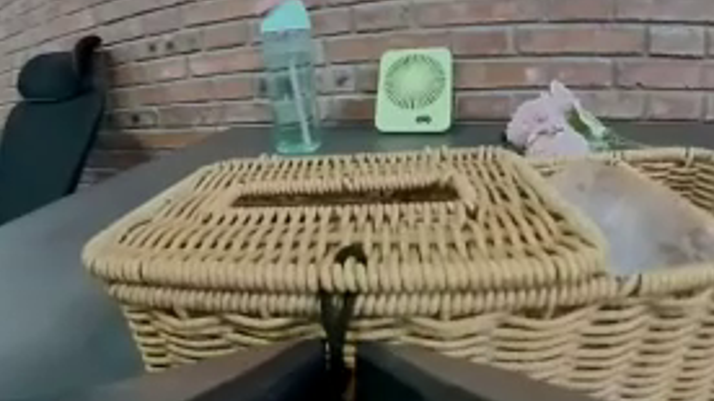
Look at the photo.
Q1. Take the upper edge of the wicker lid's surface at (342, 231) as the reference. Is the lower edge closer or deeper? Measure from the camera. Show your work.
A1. Normal (right, down, forward): x=-0.06, y=-0.92, z=-0.39
Result: closer

